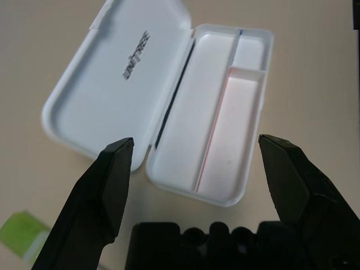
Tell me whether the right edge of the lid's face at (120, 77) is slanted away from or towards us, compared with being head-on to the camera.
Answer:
away
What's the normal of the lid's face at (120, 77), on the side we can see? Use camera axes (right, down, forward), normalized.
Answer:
x=0.81, y=0.01, z=-0.59
